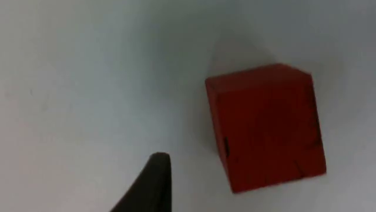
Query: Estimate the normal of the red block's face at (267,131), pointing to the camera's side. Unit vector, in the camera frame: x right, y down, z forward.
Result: (0.05, 0.19, -0.98)
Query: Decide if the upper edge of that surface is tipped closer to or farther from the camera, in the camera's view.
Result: closer to the camera
